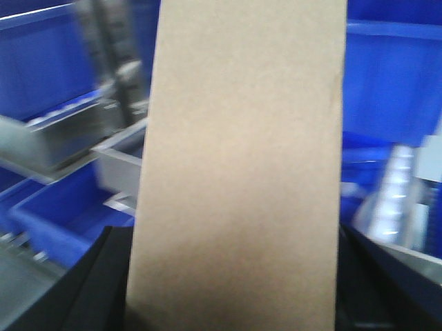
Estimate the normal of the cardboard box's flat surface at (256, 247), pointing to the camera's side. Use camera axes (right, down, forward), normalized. x=-0.01, y=-0.04, z=-1.00
